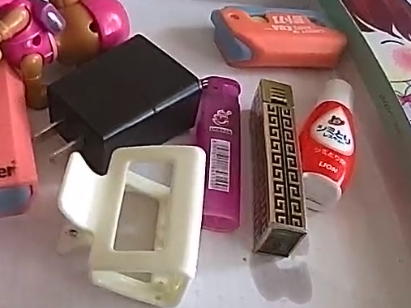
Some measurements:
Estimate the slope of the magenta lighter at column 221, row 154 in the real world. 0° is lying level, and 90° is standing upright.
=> 1°.
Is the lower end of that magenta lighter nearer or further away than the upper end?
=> Nearer.
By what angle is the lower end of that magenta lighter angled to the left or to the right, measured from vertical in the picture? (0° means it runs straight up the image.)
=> 2° right.
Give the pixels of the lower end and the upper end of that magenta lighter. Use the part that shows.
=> column 223, row 232 and column 217, row 76
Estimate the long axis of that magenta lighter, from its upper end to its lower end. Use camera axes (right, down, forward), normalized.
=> [0.01, 0.77, -0.64]
